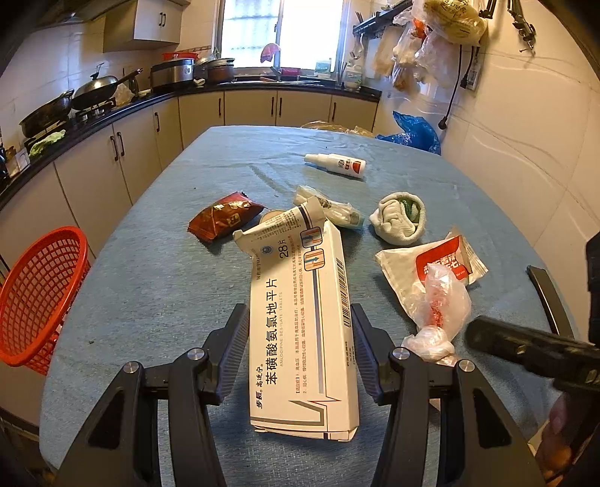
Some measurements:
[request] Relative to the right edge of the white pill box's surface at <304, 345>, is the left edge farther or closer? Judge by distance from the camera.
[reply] farther
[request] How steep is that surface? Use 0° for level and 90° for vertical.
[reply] 32 degrees
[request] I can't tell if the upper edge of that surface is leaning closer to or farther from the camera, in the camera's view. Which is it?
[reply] farther
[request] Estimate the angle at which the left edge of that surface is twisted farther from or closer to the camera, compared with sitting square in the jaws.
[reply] farther by 24 degrees
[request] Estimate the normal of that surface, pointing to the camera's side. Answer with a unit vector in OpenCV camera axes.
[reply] [-0.40, -0.53, -0.75]
